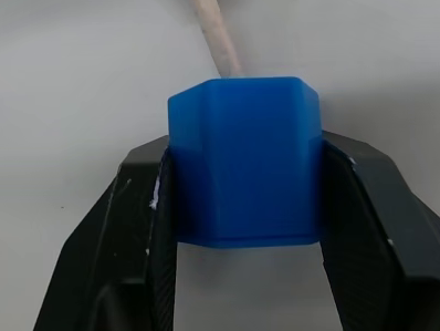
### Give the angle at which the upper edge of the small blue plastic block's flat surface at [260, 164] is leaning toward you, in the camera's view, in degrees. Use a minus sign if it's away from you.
2

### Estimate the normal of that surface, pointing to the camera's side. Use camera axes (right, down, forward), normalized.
(0.04, 0.05, -1.00)

